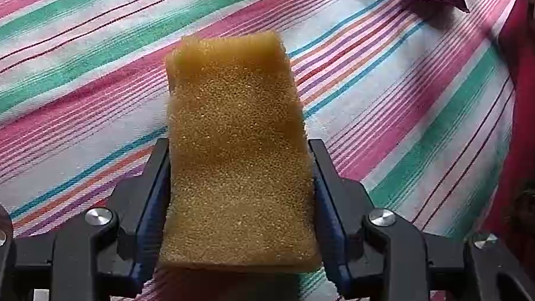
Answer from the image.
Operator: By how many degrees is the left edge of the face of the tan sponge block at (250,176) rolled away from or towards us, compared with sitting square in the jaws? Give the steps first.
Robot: Normal (right, down, forward): (0.05, -0.24, -0.97)
Line between the fingertips: (1.00, -0.01, 0.09)
Result: 2° away
